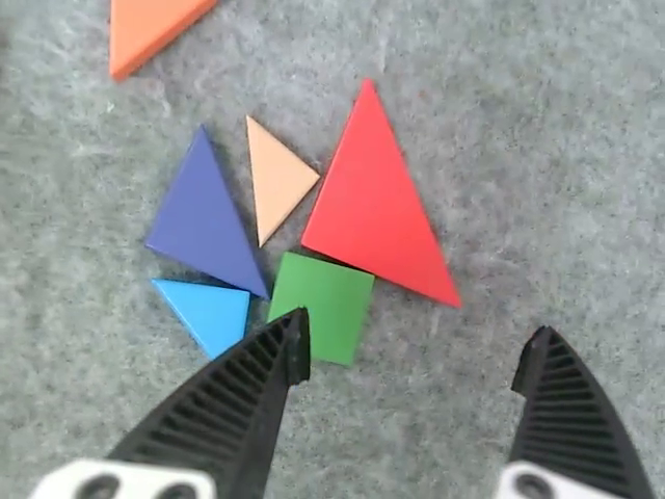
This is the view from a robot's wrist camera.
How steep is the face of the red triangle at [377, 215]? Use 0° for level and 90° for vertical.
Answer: 2 degrees
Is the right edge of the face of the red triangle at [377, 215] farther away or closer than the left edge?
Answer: farther away
